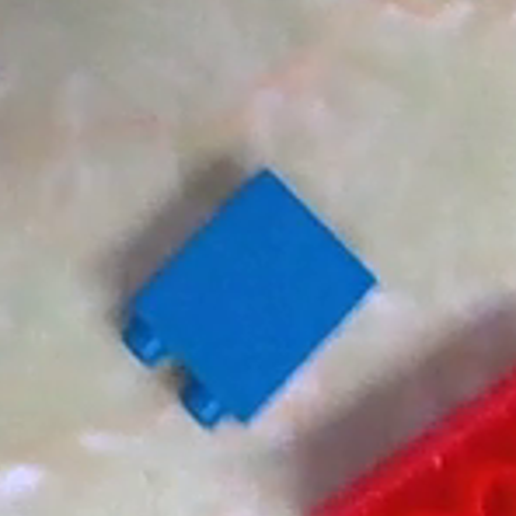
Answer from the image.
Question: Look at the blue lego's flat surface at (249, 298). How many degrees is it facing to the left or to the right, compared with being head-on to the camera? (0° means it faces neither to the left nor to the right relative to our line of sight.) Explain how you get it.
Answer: Normal (right, down, forward): [0.19, -0.09, -0.98]
Result: 11 degrees to the right

